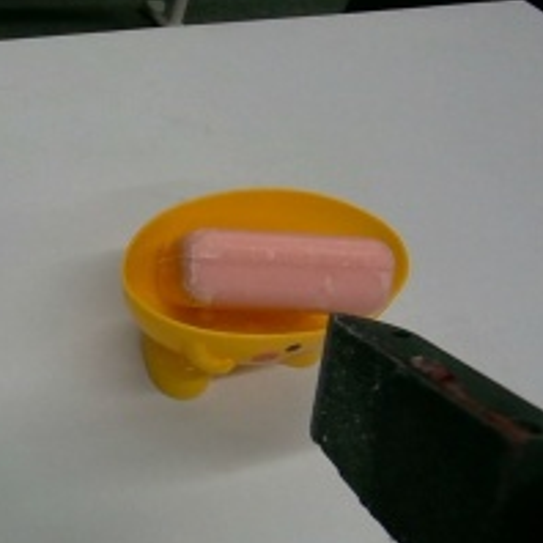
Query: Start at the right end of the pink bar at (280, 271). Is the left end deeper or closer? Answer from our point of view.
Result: closer
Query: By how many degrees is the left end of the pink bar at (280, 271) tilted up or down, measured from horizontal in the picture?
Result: 5 degrees up
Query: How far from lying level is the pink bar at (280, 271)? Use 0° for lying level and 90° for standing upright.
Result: 2 degrees
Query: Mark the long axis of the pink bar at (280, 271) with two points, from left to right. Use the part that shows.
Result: (180, 261) and (393, 281)
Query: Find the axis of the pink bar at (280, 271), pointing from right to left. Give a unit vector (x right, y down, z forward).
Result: (-0.92, -0.10, -0.38)
